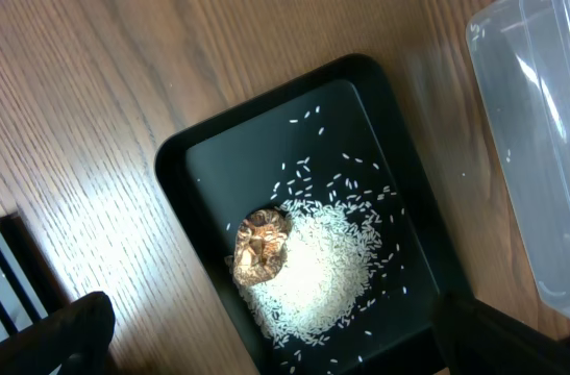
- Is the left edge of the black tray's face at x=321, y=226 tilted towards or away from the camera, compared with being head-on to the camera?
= Towards the camera
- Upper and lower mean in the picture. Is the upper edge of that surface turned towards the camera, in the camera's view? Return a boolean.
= True
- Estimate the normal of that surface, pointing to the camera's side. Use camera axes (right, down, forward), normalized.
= (0.14, 0.11, -0.98)
